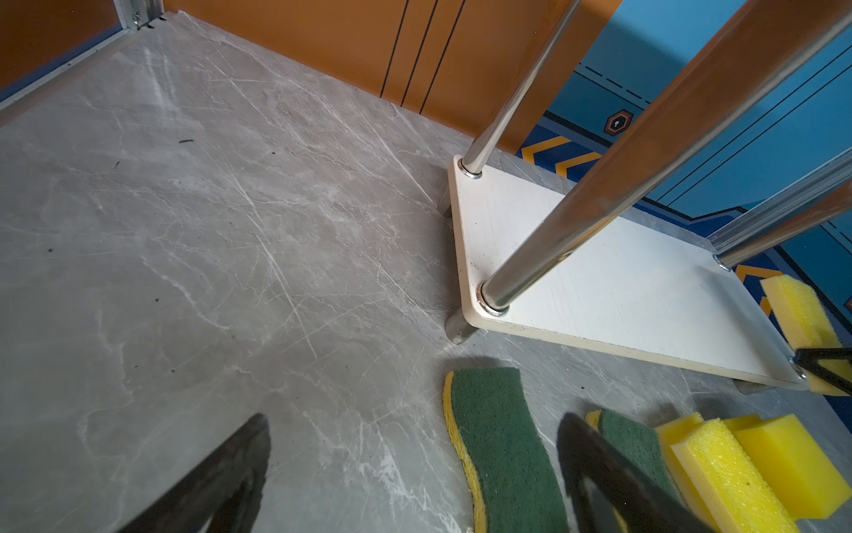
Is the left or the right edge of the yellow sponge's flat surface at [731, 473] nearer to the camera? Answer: The left edge.
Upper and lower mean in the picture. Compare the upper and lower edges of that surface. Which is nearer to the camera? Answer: The lower edge.
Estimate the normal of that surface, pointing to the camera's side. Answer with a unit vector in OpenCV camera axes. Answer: [0.34, -0.55, -0.76]
